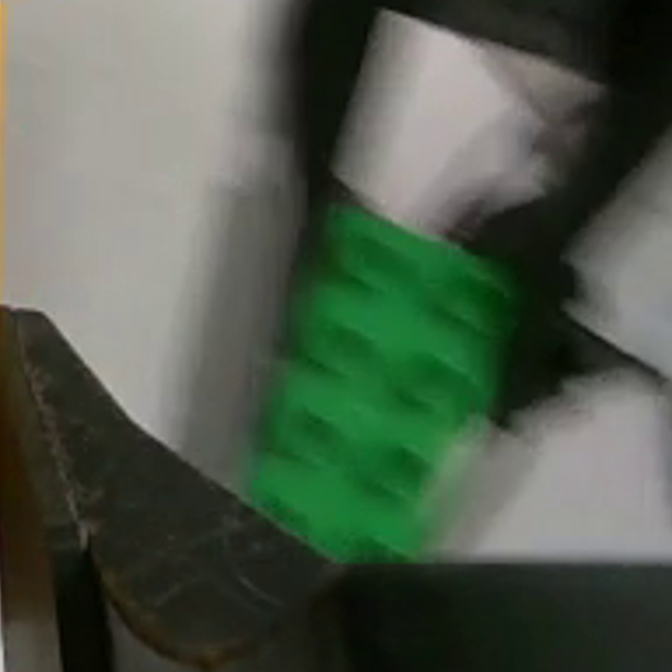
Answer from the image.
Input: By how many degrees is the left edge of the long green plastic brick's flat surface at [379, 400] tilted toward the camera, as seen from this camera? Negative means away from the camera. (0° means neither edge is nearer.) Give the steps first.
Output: Normal (right, down, forward): x=0.04, y=0.01, z=-1.00
Result: 4
